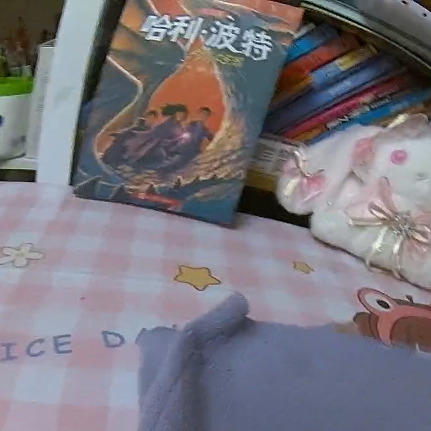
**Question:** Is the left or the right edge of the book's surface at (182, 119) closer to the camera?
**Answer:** Right

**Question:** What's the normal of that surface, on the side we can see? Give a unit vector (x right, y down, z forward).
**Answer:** (-0.09, 0.14, -0.99)

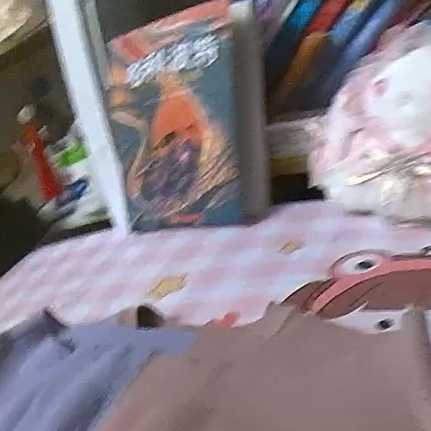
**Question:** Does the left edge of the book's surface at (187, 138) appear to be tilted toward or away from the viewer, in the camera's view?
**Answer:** Away

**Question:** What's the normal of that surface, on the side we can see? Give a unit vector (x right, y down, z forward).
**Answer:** (-0.62, 0.23, -0.75)

